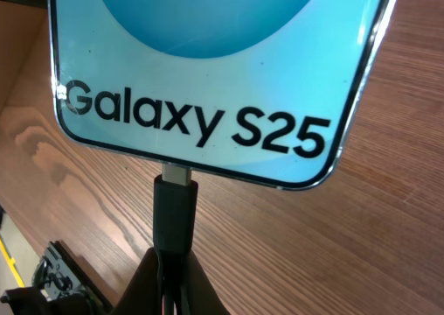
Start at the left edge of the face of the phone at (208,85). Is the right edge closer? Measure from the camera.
Yes.
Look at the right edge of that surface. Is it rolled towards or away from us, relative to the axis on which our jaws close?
Towards.
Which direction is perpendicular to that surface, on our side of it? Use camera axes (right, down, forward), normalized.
x=-0.13, y=0.31, z=-0.94
